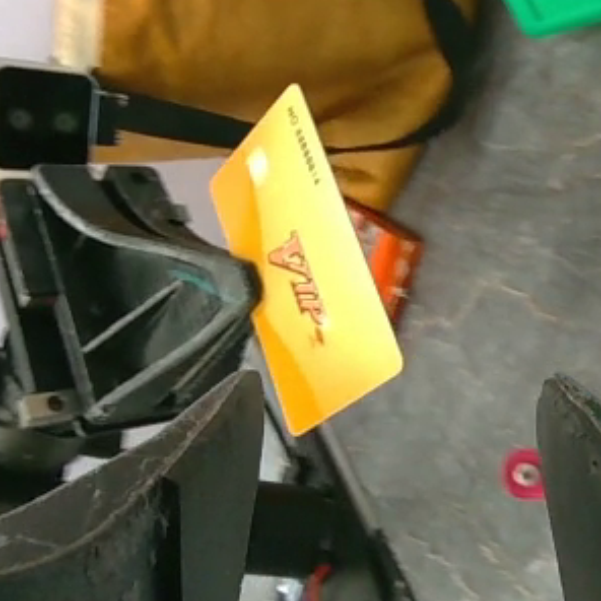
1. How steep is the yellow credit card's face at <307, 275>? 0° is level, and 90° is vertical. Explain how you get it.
Normal (right, down, forward): (-0.79, 0.07, -0.61)
Up: (-0.91, -0.23, -0.34)
Result: 25 deg.
